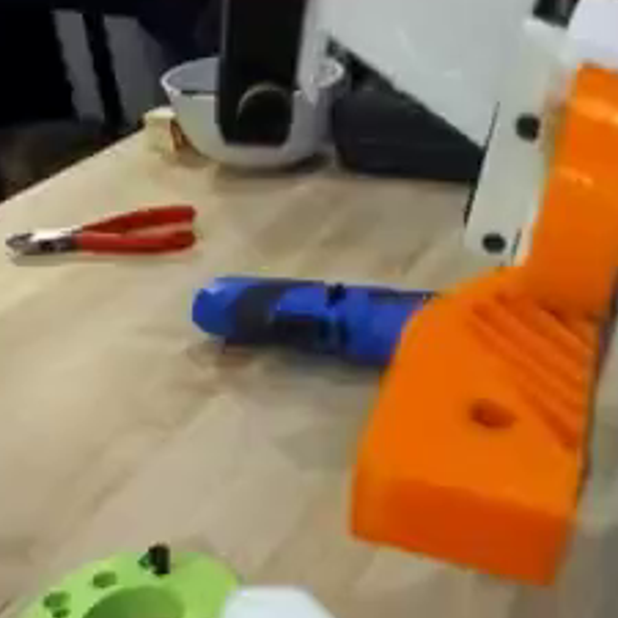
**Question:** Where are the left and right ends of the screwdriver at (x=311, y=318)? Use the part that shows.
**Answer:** (x=191, y=303) and (x=426, y=332)

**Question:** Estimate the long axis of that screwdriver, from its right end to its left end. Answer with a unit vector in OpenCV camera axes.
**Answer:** x=-0.85, y=-0.09, z=0.52

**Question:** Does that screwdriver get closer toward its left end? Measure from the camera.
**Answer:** No.

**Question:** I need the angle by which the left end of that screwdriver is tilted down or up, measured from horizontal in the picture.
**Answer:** 7° up.

